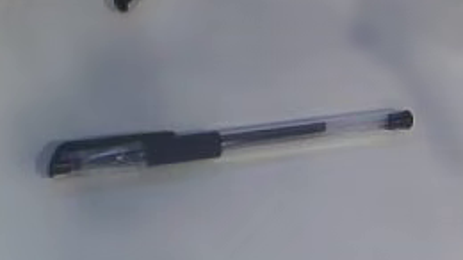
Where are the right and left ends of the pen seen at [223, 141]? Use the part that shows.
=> [412, 117] and [47, 163]
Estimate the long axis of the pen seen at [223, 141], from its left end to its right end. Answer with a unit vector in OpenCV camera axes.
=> x=0.90, y=-0.10, z=0.43
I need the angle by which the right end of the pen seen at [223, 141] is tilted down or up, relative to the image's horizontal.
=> 7 degrees up
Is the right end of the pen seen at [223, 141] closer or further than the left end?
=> further
